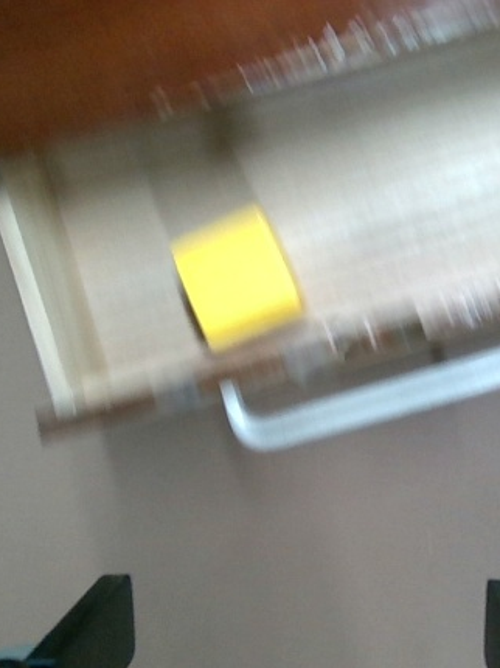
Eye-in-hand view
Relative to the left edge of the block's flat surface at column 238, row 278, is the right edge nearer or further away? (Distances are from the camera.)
nearer

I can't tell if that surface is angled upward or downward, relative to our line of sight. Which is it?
upward

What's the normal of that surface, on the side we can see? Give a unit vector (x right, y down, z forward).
[-0.21, -0.07, -0.98]

